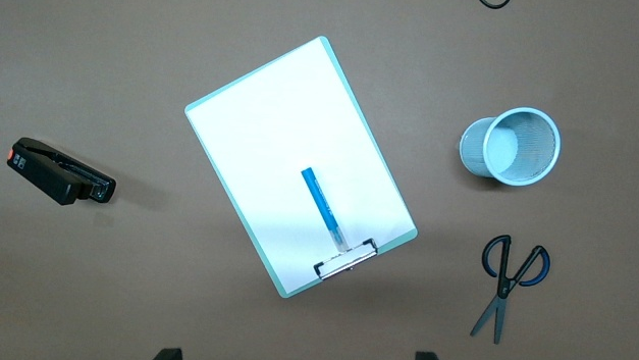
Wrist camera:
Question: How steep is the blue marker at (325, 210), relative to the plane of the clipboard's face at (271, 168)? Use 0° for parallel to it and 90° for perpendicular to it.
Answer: 4°

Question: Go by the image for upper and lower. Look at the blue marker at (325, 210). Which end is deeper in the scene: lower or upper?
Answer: the lower end

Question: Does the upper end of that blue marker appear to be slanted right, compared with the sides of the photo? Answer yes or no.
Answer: no

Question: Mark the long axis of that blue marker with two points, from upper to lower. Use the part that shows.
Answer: (305, 169) and (344, 251)

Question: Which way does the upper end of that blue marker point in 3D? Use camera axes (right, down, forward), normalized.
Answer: (-0.43, -0.90, -0.08)

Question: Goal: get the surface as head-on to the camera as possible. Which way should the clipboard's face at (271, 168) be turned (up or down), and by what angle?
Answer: turn it 1° up

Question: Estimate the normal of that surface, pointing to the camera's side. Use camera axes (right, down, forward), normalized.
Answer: (-0.05, 0.04, -1.00)

